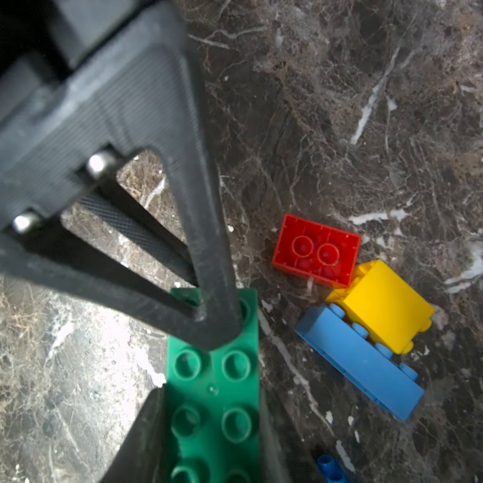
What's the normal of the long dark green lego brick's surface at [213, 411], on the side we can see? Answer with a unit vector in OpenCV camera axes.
(0.13, -0.28, -0.95)

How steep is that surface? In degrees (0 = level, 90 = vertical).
8 degrees

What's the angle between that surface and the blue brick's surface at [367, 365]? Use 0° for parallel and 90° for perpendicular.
7 degrees

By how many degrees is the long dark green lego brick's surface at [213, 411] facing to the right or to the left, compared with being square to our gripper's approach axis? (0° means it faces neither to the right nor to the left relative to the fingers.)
right by 1 degree

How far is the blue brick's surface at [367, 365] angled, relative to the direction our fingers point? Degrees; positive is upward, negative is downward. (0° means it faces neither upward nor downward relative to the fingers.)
36

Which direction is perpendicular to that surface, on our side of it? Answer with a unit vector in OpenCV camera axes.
(0.05, -0.18, -0.98)

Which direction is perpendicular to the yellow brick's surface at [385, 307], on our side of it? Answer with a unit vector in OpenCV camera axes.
(0.05, -0.18, -0.98)

